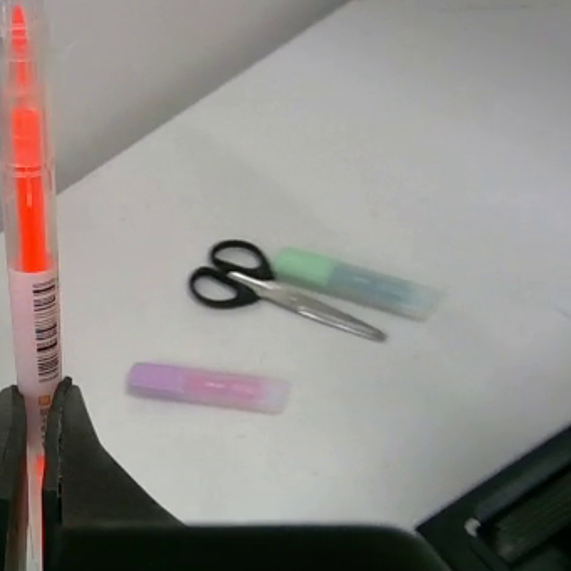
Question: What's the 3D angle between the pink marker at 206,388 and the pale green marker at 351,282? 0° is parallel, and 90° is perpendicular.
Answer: 16 degrees

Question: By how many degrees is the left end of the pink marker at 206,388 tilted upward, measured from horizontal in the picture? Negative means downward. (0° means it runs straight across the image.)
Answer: 8

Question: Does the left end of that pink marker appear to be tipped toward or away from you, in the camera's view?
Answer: away

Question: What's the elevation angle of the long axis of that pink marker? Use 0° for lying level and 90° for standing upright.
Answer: 3 degrees

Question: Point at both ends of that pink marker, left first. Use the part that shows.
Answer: 127,377 and 288,399

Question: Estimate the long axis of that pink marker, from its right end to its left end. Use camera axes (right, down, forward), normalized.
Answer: x=-0.98, y=-0.06, z=0.21

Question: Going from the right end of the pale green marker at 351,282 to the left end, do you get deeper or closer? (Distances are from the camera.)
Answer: deeper

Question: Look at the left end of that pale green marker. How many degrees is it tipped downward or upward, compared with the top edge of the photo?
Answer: up by 17 degrees

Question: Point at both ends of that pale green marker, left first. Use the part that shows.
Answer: 274,258 and 435,308

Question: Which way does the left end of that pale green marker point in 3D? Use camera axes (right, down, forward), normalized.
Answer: x=-0.89, y=-0.31, z=0.32

